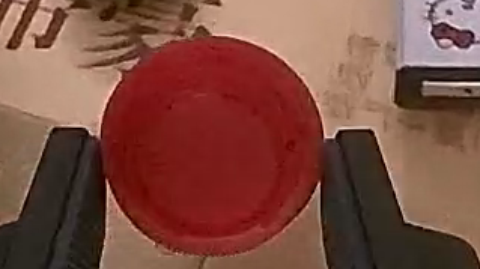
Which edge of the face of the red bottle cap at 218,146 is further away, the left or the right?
left
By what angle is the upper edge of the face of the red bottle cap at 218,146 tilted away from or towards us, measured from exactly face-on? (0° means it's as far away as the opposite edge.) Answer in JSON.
{"direction": "away", "degrees": 8}
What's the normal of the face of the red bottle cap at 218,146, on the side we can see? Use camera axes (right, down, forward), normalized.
x=-0.13, y=-0.15, z=-0.98
